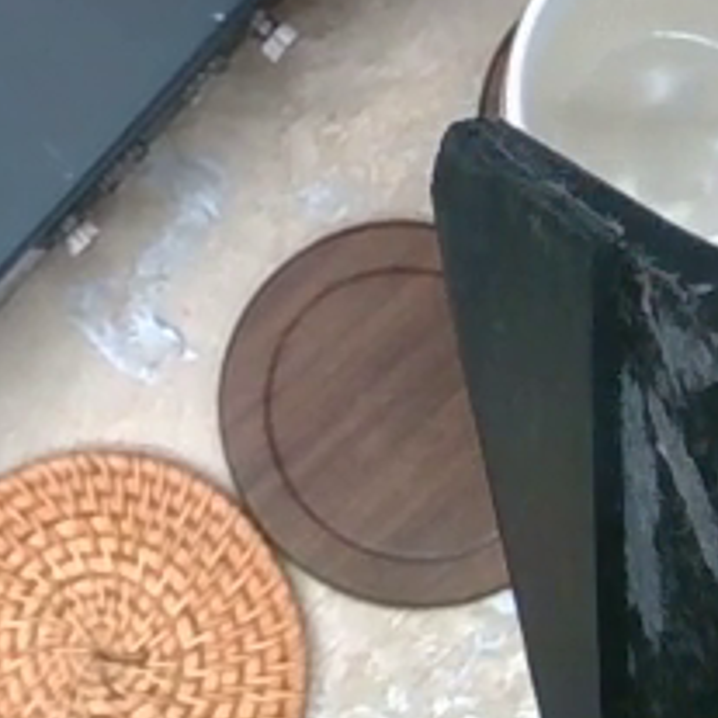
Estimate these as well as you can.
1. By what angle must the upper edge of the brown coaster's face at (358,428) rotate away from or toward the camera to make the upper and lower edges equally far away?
turn it 5° away from the camera
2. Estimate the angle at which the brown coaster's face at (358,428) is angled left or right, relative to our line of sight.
2° left
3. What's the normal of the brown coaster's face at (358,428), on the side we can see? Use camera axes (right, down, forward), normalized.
(-0.03, 0.05, -1.00)
